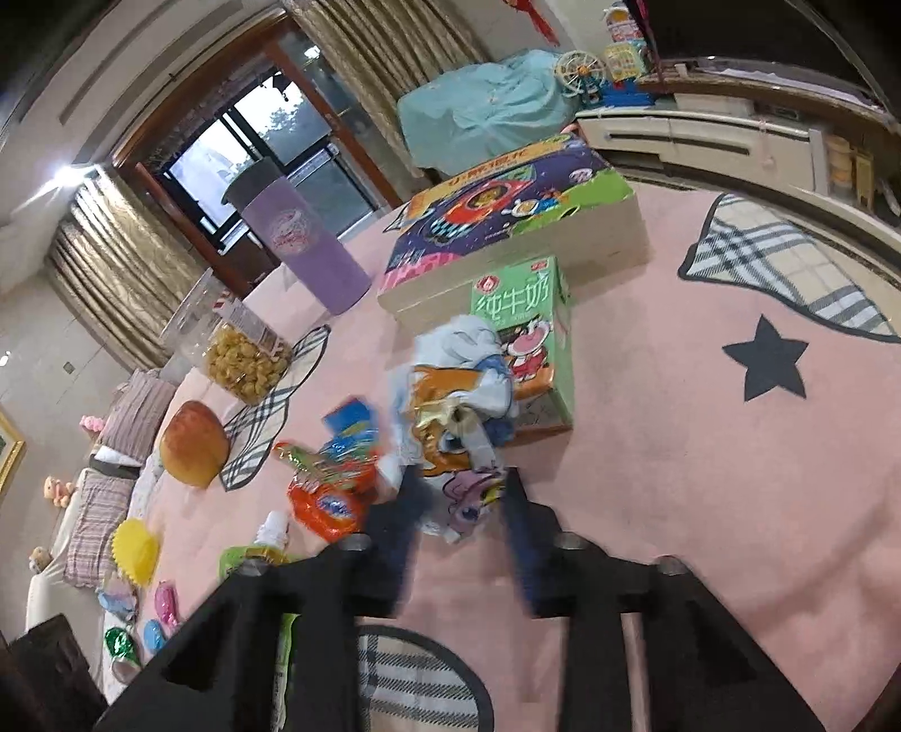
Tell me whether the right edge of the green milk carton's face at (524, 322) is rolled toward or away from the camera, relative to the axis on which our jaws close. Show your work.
Normal (right, down, forward): x=-0.52, y=-0.58, z=-0.63
Line between the fingertips: x=1.00, y=0.00, z=-0.02
Result: toward the camera
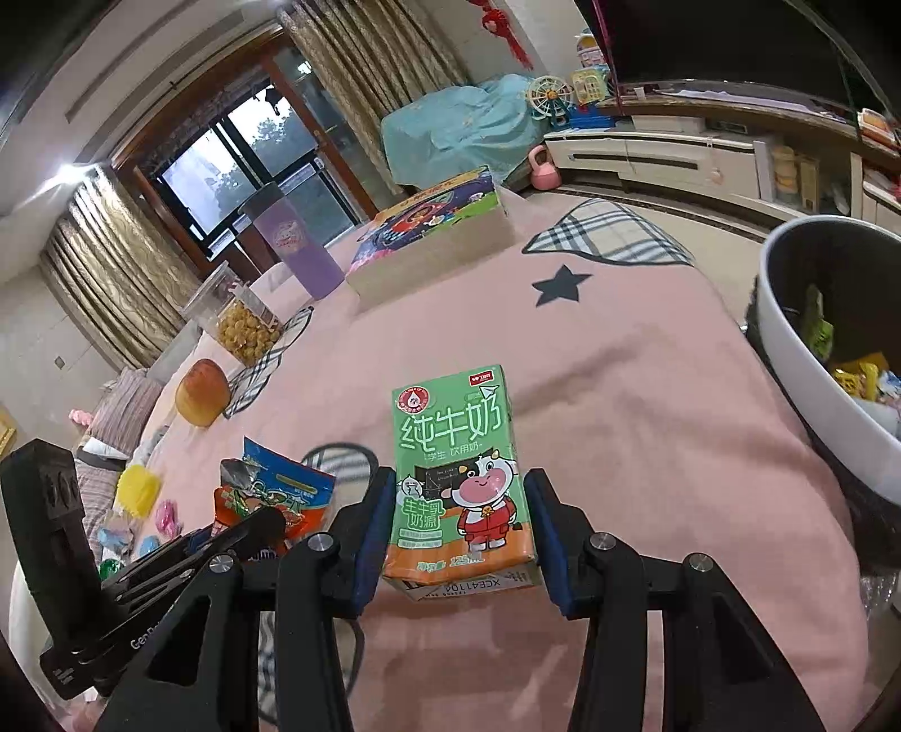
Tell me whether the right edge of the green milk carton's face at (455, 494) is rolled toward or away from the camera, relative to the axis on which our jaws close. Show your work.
Normal (right, down, forward): x=-0.30, y=-0.67, z=-0.68
Line between the fingertips: x=1.00, y=0.00, z=-0.02
Result: toward the camera
